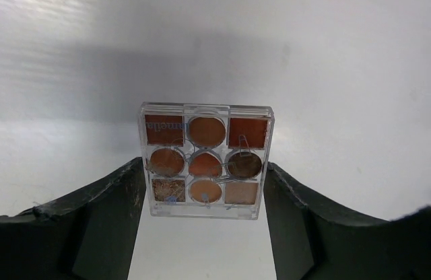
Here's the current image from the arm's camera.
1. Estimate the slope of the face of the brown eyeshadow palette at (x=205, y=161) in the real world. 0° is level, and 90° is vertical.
20 deg
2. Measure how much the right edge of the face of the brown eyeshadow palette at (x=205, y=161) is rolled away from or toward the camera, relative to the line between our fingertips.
toward the camera by 1 deg
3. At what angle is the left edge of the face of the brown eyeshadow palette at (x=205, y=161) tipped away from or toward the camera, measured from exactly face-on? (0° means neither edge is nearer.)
away from the camera by 4 deg
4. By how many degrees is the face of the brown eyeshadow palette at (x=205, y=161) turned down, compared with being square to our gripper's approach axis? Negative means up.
-17
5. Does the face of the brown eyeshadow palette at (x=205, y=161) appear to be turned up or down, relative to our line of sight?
down
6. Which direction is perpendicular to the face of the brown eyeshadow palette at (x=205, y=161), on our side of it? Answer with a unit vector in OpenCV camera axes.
[-0.02, 0.56, -0.83]
